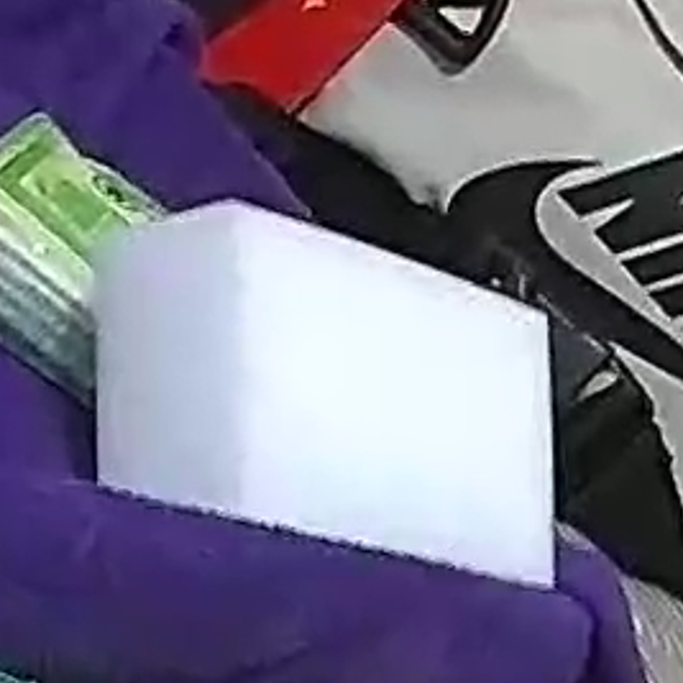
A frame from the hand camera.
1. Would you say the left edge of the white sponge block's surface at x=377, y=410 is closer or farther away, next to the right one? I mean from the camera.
Closer
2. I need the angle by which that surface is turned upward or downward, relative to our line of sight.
11 degrees up
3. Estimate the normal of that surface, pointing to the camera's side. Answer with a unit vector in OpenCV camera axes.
[0.73, -0.17, -0.66]
